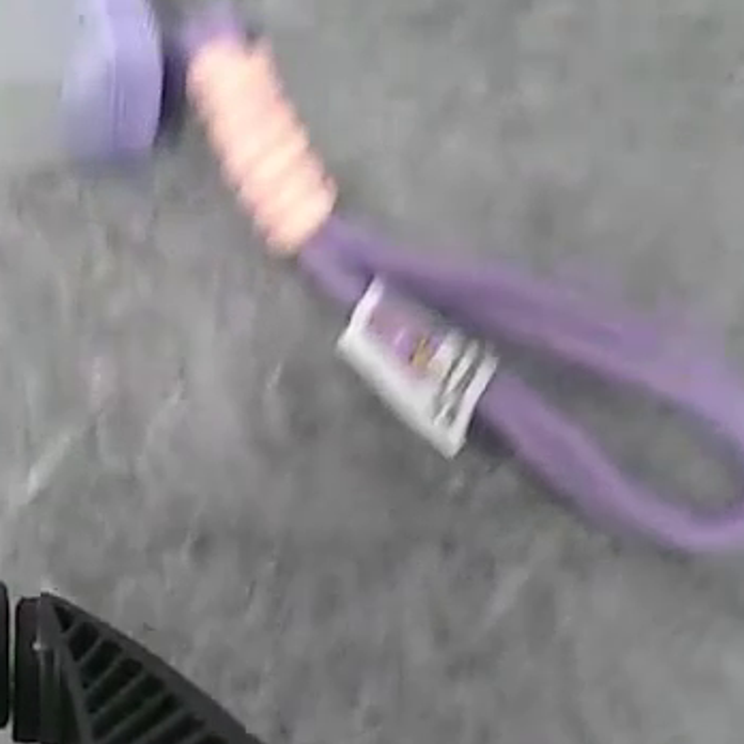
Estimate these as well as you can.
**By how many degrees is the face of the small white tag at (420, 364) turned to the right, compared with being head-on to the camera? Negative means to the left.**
24

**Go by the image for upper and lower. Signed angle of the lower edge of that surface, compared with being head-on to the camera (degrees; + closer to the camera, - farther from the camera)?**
22

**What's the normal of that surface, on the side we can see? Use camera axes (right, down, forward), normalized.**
(0.35, -0.34, -0.88)

